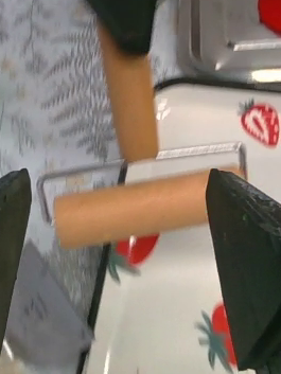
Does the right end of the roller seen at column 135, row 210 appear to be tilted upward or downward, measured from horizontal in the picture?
Up

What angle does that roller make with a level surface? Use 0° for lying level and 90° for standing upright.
8°

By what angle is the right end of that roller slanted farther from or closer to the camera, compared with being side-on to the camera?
0°

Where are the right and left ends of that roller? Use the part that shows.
column 214, row 193 and column 56, row 227

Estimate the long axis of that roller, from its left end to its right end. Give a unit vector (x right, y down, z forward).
(0.98, -0.21, 0.01)

